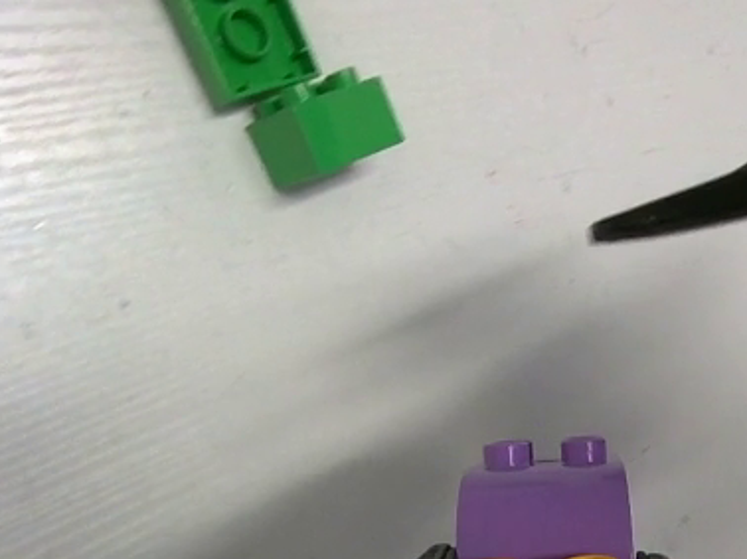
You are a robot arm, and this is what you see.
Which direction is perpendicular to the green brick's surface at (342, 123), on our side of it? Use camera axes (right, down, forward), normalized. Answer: x=0.50, y=-0.04, z=-0.86
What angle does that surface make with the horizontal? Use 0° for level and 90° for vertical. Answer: 1 degree
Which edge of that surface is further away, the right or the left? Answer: Right
